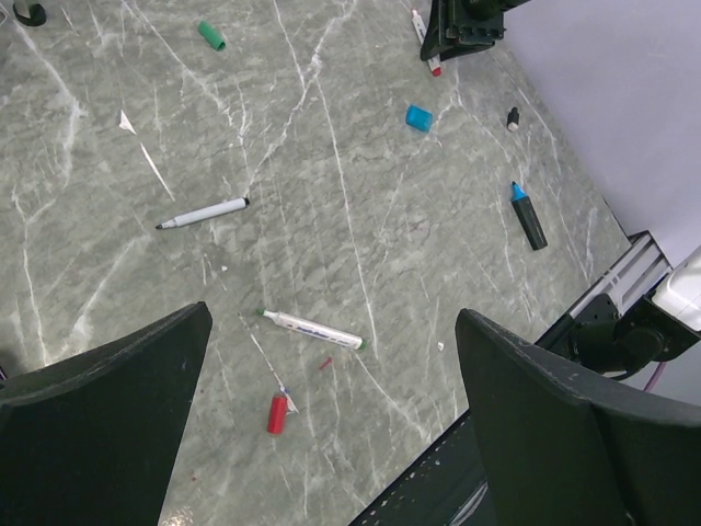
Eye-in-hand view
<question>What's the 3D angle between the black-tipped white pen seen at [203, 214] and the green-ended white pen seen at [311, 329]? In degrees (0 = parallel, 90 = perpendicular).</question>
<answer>40 degrees</answer>
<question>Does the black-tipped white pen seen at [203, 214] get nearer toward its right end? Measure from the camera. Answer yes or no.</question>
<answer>No</answer>
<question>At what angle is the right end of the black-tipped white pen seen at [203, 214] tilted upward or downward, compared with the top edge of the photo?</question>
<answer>16 degrees up</answer>
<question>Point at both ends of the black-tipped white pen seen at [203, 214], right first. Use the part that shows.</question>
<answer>[249, 201] and [156, 228]</answer>
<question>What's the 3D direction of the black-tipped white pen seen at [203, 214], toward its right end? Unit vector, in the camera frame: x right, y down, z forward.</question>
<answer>(0.82, -0.33, 0.46)</answer>
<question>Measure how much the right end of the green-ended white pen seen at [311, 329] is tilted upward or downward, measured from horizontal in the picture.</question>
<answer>17 degrees down</answer>
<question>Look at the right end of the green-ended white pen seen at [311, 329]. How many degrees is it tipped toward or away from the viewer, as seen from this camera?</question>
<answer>16 degrees away</answer>
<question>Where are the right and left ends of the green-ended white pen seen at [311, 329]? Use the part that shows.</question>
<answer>[364, 345] and [257, 312]</answer>
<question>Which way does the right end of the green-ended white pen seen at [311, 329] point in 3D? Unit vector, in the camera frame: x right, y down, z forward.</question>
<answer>(0.89, 0.33, 0.30)</answer>
